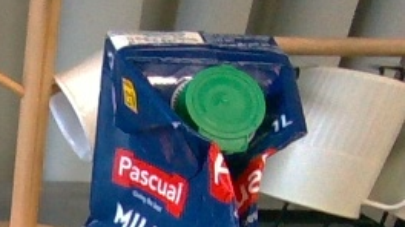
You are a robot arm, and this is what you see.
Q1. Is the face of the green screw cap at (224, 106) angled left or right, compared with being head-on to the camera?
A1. right

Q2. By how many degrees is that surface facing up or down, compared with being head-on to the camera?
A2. up by 34°

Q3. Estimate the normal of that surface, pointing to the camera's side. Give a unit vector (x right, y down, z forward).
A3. [0.33, -0.52, -0.79]

